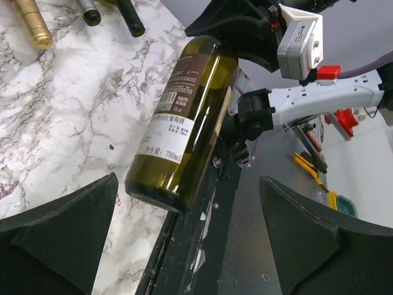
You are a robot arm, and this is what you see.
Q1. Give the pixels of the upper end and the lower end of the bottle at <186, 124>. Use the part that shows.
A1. <219, 38> and <156, 205>

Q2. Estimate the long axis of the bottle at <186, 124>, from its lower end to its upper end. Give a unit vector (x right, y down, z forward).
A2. x=0.31, y=-0.89, z=0.33

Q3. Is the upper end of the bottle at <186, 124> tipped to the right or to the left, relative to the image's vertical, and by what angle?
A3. 21° right.

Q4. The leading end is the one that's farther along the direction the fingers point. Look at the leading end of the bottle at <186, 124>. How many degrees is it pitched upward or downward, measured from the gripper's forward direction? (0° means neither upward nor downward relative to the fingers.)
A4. 20° up.

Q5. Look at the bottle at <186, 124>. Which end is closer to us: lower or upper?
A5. Lower.

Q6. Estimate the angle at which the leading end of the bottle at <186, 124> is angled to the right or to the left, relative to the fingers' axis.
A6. 19° right.

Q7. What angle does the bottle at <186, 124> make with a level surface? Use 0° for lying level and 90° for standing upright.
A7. 18°.

